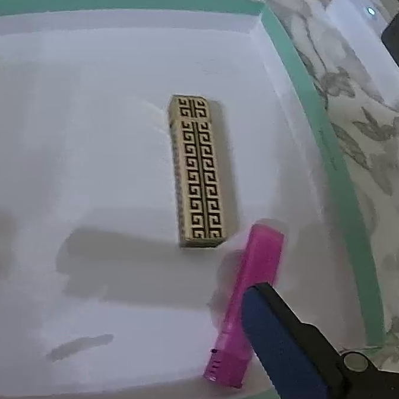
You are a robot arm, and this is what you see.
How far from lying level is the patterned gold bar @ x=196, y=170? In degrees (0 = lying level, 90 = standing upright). 1 deg
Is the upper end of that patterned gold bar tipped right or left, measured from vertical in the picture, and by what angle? left by 6 deg
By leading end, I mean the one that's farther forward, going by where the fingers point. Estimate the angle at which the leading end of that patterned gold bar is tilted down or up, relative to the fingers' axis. up by 51 deg
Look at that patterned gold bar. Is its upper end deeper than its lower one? yep
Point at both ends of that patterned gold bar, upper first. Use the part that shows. x=187, y=94 and x=202, y=247
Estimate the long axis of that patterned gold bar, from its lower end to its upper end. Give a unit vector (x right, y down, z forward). (-0.09, -0.94, 0.34)
